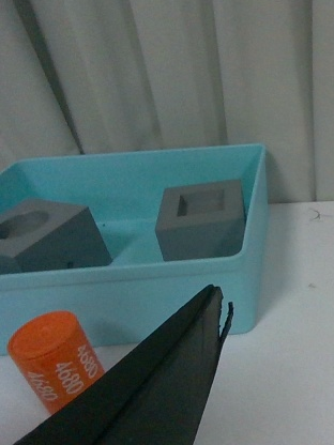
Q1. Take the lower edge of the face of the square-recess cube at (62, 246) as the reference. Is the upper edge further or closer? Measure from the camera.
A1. closer

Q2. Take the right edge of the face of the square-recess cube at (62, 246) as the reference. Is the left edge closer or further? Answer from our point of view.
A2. closer

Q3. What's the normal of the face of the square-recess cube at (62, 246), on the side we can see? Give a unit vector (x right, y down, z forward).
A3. (0.77, 0.15, -0.63)

